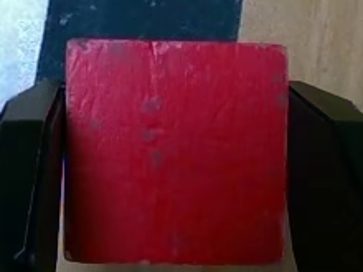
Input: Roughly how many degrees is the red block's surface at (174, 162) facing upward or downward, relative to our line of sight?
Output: 4° down
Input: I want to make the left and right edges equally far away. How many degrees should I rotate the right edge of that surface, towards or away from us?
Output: Turn it 6° towards us
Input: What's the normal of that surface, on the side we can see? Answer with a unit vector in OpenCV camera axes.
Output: (0.12, 0.04, -0.99)
